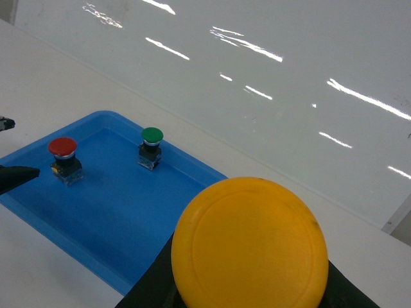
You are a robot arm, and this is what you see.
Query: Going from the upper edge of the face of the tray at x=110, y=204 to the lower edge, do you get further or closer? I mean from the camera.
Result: closer
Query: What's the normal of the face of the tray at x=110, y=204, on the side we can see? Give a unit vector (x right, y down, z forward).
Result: x=0.25, y=-0.72, z=-0.64
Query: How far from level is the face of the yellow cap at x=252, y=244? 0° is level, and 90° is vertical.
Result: 29 degrees
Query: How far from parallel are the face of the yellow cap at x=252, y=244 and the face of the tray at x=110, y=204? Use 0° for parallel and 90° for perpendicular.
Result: 29 degrees
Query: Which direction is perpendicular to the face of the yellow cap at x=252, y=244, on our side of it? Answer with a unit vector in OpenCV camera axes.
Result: x=-0.02, y=-0.40, z=-0.92
